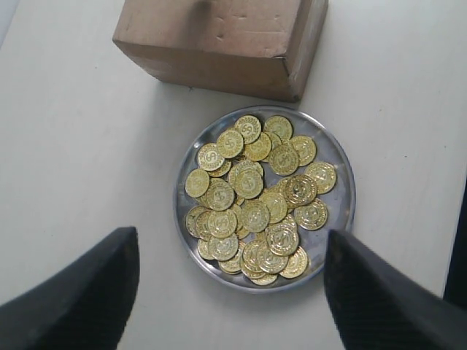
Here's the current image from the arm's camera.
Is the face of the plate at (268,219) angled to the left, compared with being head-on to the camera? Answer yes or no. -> Yes
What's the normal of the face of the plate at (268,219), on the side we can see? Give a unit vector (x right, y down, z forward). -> [-0.26, -0.19, -0.95]
